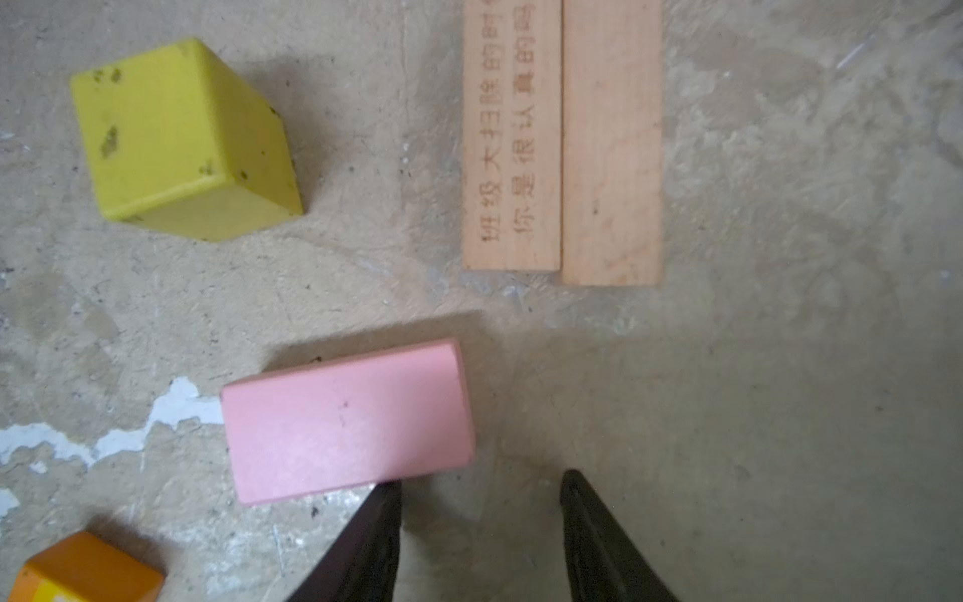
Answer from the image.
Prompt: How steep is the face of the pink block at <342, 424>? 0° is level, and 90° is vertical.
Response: 1°

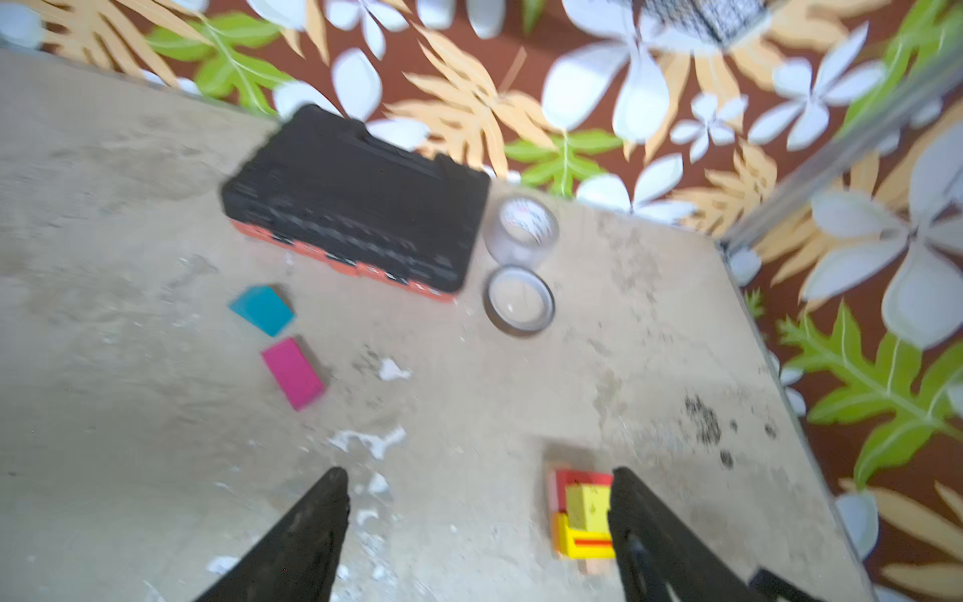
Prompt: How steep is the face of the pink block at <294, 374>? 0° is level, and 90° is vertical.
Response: 3°

